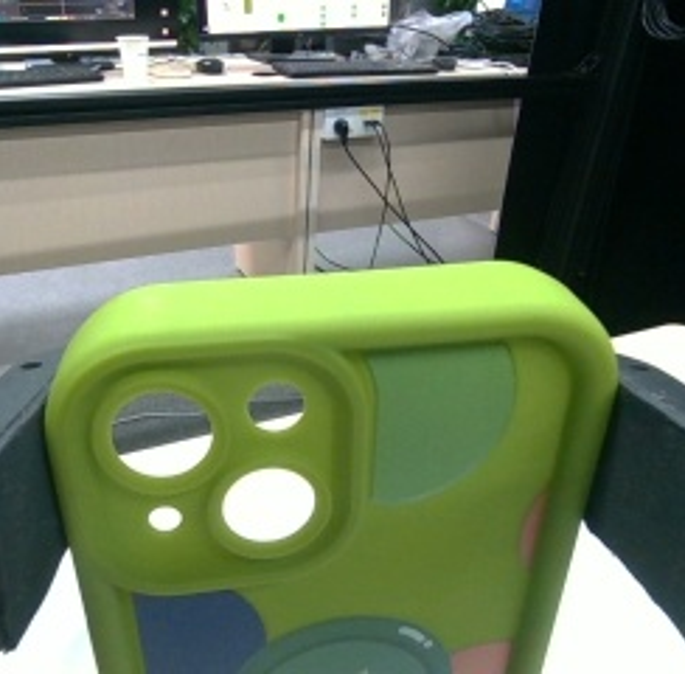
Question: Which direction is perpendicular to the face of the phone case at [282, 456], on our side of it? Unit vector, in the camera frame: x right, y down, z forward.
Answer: x=0.19, y=0.34, z=-0.92

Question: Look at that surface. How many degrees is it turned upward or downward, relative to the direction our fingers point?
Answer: 2° downward

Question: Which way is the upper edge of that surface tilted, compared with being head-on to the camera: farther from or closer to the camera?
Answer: closer to the camera

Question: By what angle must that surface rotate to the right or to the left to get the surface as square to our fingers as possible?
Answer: turn it 5° to the left

